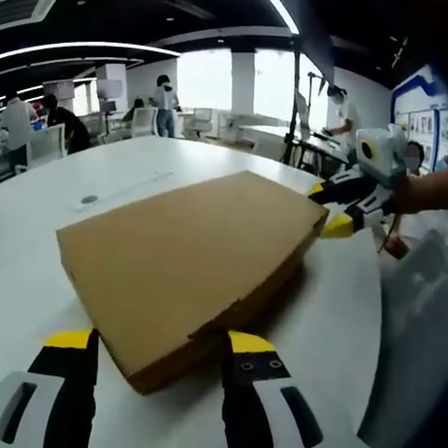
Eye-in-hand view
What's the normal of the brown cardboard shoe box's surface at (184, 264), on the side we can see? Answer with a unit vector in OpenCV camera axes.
[0.18, -0.83, -0.53]
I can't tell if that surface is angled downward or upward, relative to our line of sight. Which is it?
up
